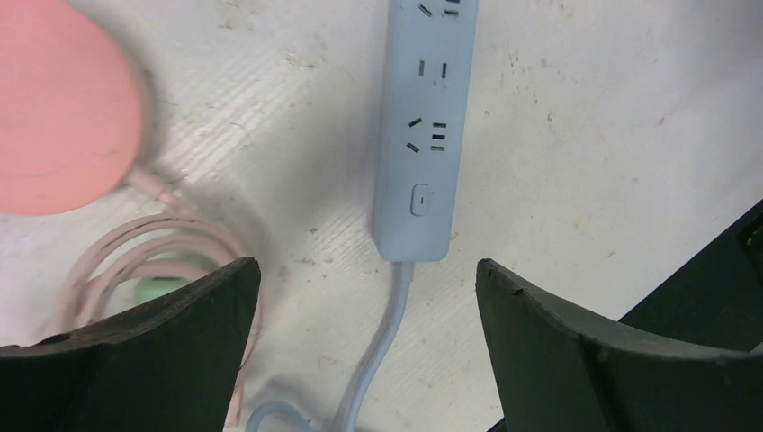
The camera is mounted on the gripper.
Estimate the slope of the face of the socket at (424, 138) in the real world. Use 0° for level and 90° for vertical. 0 degrees
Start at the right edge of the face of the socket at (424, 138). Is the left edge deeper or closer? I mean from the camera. Closer
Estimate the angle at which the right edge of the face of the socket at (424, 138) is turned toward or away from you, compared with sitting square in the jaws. 12 degrees away from me
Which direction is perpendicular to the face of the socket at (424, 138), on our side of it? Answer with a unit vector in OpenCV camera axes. (0.19, 0.25, -0.95)
